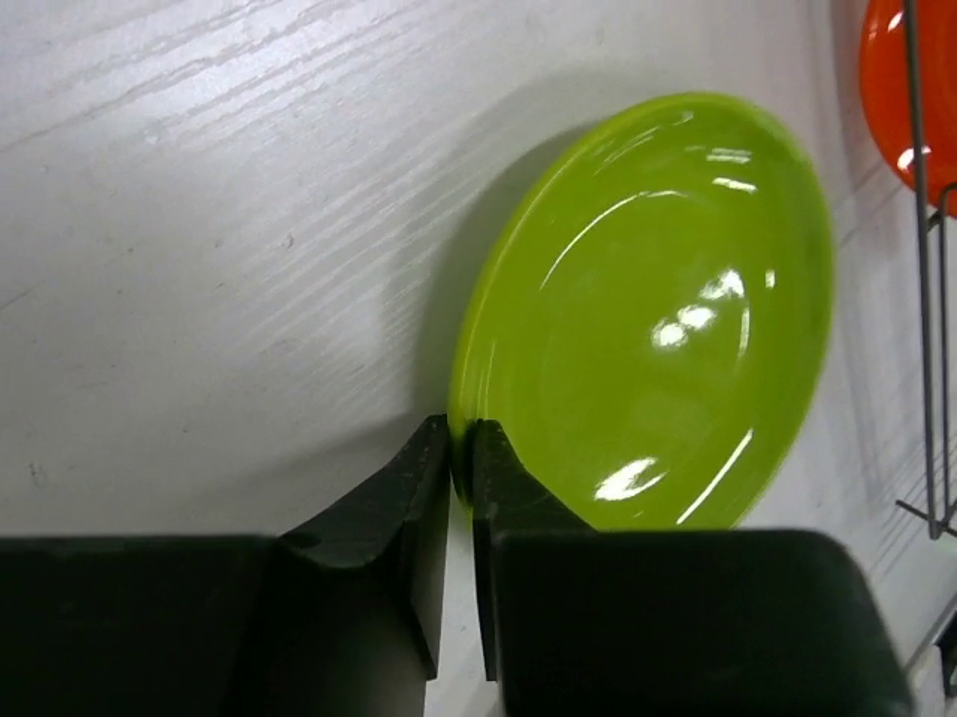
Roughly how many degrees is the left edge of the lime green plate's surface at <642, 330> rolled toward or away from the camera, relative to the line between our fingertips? 28 deg toward the camera.
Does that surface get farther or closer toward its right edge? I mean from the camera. Farther.
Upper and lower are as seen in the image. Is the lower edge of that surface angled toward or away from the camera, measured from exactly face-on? Away from the camera.
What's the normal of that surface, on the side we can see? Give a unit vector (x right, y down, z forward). [0.46, 0.26, -0.85]
